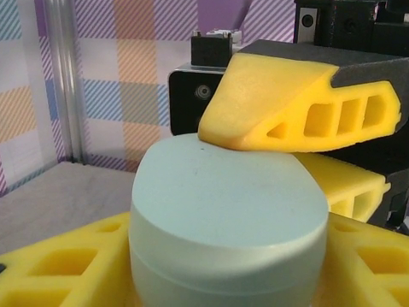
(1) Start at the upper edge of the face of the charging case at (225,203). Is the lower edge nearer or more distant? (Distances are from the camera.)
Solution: Nearer.
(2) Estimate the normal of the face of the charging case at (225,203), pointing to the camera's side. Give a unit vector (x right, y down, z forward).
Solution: x=0.05, y=-0.86, z=-0.50
